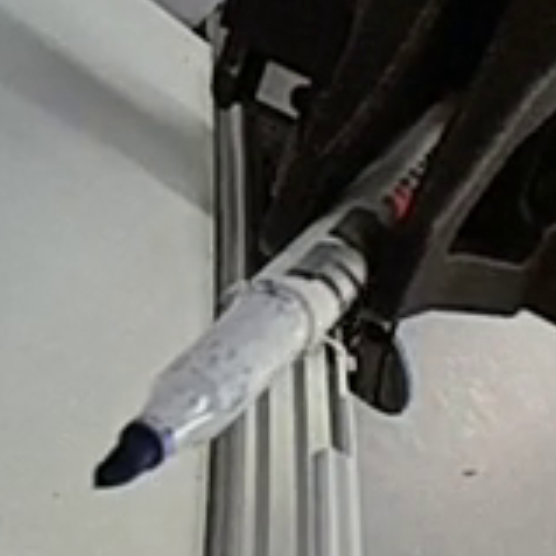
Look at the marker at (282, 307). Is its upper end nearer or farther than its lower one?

farther

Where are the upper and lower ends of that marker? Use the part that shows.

(445, 109) and (105, 493)

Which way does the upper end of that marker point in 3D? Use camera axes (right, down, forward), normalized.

[0.42, -0.45, 0.79]

